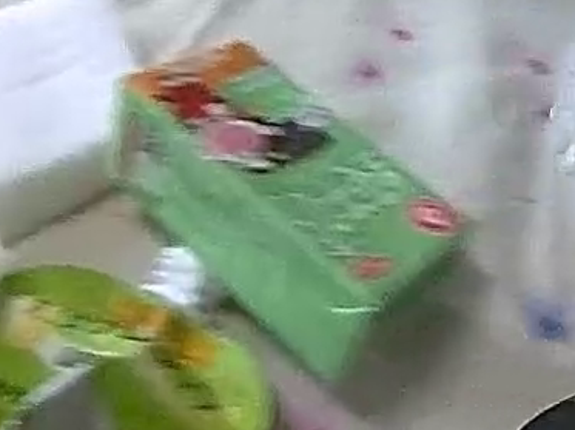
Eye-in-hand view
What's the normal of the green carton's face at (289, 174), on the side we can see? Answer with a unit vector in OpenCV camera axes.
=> (0.27, -0.73, -0.63)
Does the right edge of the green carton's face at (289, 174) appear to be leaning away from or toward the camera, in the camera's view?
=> Away.
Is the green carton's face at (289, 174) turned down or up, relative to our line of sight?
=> Up.
